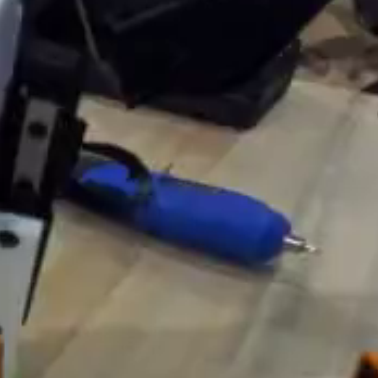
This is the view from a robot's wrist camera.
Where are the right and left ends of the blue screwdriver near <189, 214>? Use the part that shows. <315, 253> and <71, 178>
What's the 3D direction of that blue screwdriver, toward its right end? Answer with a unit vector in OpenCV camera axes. (0.92, 0.29, -0.28)
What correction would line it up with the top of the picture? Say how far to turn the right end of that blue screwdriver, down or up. Turn it up by 17°.
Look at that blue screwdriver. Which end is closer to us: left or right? Right.
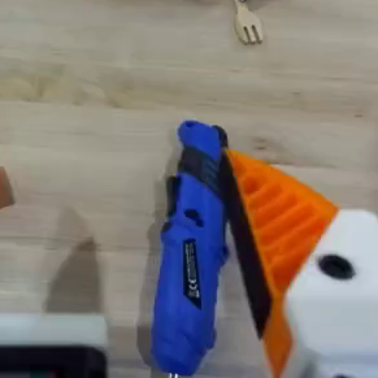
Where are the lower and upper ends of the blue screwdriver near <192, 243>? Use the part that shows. <180, 376> and <203, 122>
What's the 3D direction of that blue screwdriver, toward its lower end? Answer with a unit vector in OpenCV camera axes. (-0.10, 0.93, -0.36)
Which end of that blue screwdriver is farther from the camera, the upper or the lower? Upper.
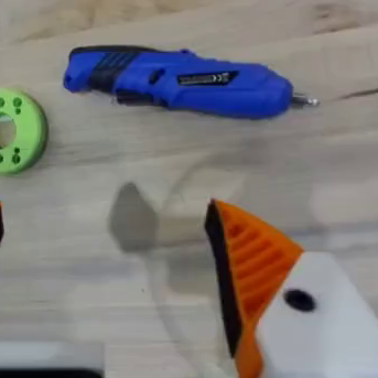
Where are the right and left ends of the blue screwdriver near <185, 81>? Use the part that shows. <318, 103> and <65, 61>
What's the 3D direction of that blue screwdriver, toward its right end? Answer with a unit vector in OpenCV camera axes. (0.97, 0.23, -0.04)
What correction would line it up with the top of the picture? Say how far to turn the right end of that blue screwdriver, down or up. Turn it up by 9°.
